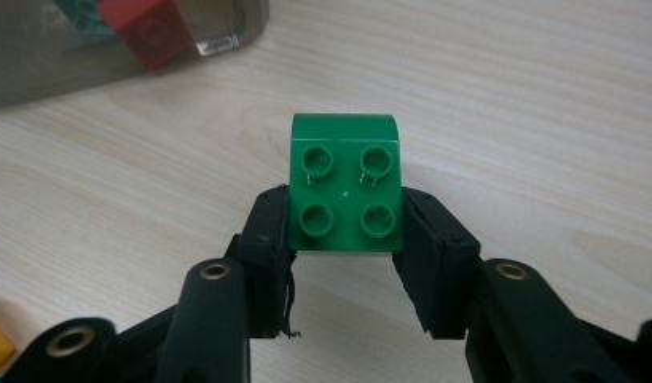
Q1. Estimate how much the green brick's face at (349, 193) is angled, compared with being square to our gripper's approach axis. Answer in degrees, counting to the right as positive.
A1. -5

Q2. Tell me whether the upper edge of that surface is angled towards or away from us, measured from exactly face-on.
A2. away

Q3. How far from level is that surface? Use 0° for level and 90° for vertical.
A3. 10°

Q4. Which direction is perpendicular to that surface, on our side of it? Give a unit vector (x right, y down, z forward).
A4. x=-0.03, y=-0.18, z=-0.98

